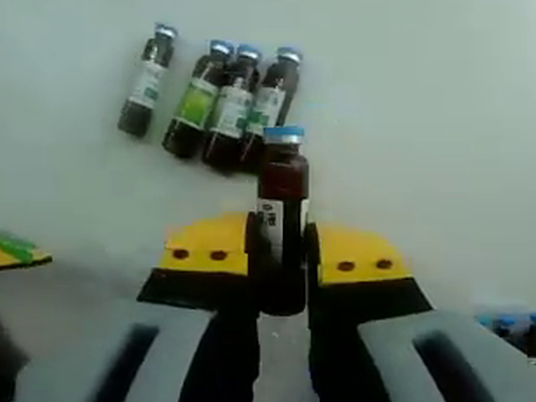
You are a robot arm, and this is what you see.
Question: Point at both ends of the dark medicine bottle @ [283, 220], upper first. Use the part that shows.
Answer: [285, 126] and [282, 313]

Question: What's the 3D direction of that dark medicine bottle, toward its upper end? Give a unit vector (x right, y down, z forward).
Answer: [0.03, -1.00, 0.00]

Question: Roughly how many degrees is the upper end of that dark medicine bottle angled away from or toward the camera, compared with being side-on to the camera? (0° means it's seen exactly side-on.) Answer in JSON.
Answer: {"direction": "toward", "degrees": 3}

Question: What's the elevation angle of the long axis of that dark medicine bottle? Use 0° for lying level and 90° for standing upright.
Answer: 1 degree.

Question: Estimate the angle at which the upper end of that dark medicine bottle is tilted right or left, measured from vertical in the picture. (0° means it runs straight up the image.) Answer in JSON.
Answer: {"direction": "right", "degrees": 1}

